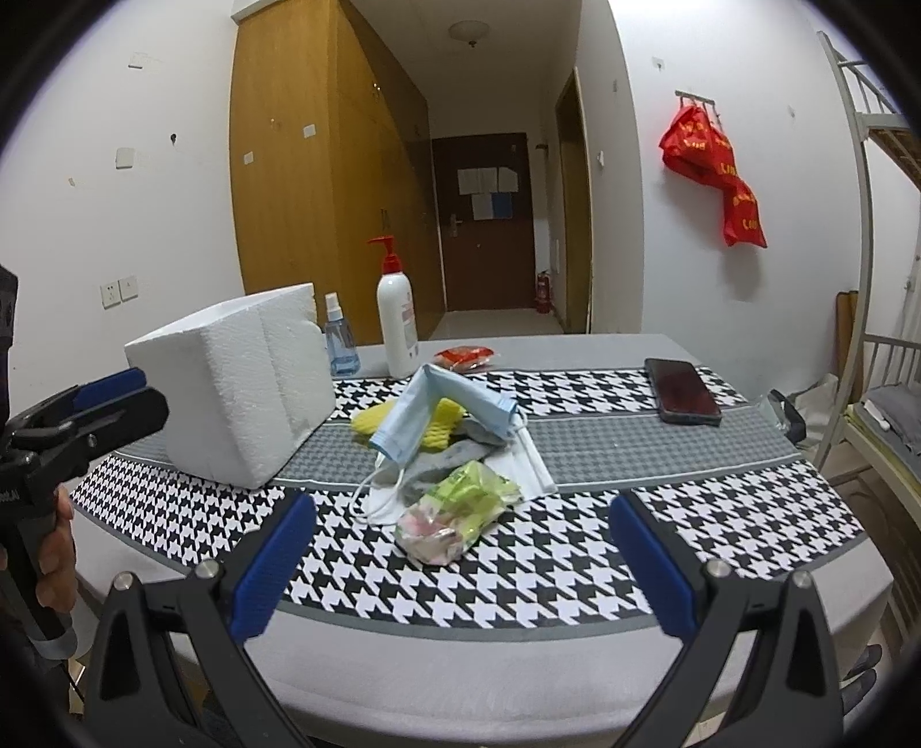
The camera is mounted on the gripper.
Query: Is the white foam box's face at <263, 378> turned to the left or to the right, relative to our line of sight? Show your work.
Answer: Normal (right, down, forward): (0.98, -0.02, -0.18)
Result: right
